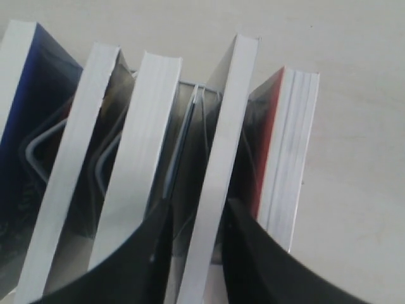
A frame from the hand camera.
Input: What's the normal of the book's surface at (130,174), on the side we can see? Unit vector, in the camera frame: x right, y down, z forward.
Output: [0.04, -0.07, -1.00]
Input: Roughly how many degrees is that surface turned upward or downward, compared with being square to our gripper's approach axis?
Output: upward by 27 degrees
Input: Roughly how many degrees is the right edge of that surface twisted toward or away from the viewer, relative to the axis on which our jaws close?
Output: away from the viewer by 1 degree
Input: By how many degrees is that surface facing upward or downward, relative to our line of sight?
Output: 0 degrees
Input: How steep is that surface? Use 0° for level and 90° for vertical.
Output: 2 degrees
